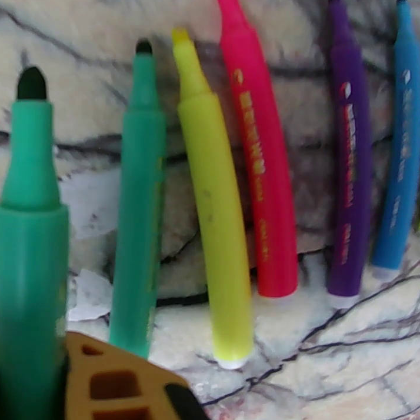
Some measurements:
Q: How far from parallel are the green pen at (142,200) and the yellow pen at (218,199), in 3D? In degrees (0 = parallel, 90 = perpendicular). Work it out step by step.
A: Ends: lower (126,357); upper (143,39)
Axis, upper to lower (right, down, forward): x=-0.04, y=0.99, z=0.09
Other ends: upper (177,28); lower (232,369)
Other axis, lower to upper: x=-0.19, y=-0.97, z=-0.13
Result: 13 deg
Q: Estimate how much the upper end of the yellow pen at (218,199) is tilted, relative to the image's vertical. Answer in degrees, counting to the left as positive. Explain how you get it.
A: Ends: upper (177,28); lower (232,369)
Result: 9
